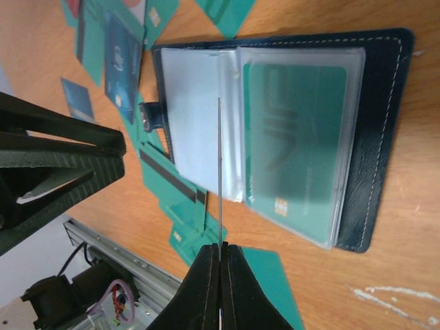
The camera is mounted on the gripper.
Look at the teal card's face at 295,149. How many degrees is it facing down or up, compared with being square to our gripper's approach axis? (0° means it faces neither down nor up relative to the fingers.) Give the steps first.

Normal (right, down, forward): x=-0.71, y=0.34, z=-0.62
Fingers: x=0.00, y=-0.44, z=0.90
Result: 3° down

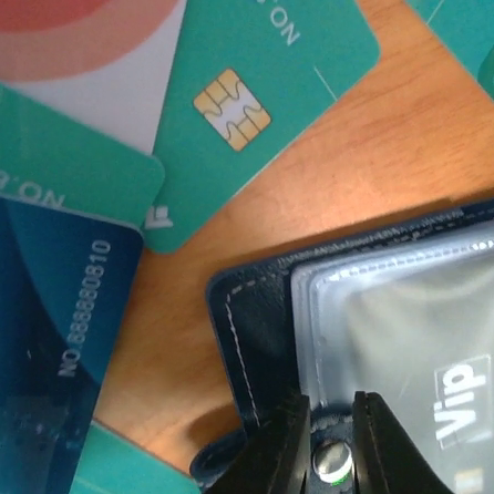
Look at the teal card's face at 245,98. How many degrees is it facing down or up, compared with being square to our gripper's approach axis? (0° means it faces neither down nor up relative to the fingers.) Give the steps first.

Normal (right, down, forward): x=0.25, y=0.40, z=-0.88
Fingers: x=0.18, y=-0.40, z=0.90
Result: 2° down

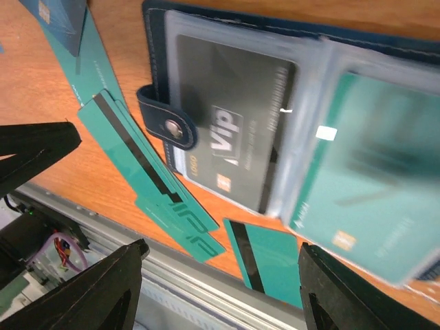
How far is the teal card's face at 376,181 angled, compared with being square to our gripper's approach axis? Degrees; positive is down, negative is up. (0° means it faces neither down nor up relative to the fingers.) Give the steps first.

Normal (right, down, forward): x=-0.55, y=0.53, z=-0.64
Fingers: x=0.00, y=-0.44, z=0.90
Result: 14

